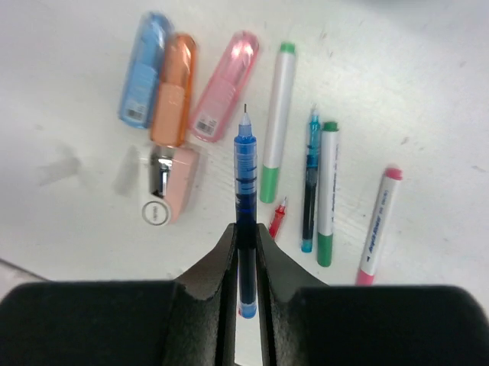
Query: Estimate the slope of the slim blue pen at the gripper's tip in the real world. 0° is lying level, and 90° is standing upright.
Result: 8 degrees
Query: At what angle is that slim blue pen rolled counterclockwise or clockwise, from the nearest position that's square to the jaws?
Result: 1 degree counterclockwise
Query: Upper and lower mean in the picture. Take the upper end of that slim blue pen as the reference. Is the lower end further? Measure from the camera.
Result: Yes
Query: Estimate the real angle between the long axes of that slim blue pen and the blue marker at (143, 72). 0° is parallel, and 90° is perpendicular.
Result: 21 degrees
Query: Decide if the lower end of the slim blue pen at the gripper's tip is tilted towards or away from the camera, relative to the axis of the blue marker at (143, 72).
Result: Away from the camera
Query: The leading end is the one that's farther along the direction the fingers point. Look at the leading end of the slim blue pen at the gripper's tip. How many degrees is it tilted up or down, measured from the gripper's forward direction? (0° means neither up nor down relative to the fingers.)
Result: 63 degrees up
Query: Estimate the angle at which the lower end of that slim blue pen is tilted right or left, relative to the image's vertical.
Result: 1 degree right
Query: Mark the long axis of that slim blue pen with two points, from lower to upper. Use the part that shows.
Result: (248, 318) and (243, 104)
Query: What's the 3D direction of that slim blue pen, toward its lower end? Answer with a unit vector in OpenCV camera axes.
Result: [0.02, 0.92, 0.39]
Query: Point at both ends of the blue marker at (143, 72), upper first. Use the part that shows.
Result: (157, 13) and (131, 126)
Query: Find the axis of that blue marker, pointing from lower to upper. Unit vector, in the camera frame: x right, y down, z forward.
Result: [0.30, -0.93, -0.22]
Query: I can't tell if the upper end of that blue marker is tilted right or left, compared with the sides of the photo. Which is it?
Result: Right
